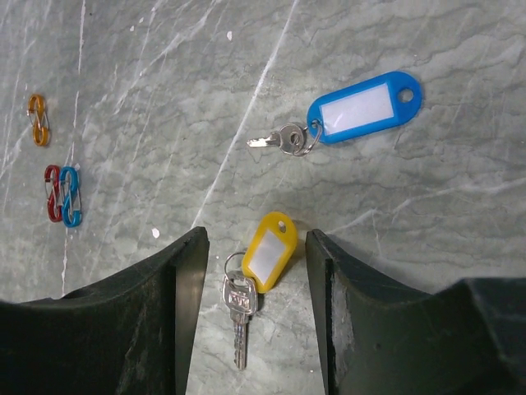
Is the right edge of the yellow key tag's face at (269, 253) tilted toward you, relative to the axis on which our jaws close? yes
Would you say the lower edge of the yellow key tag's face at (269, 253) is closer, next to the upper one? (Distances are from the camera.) no
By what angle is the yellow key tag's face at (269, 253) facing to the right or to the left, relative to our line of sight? left by 42°
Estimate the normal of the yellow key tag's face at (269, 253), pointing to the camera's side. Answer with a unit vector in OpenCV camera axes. [-0.67, 0.14, -0.73]
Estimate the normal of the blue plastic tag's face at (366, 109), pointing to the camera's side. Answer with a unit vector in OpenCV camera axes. [-0.50, 0.03, -0.86]
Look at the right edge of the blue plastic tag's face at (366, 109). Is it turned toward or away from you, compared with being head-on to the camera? toward
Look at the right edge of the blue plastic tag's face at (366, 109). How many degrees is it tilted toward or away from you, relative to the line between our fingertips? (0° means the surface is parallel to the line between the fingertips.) toward by 29°
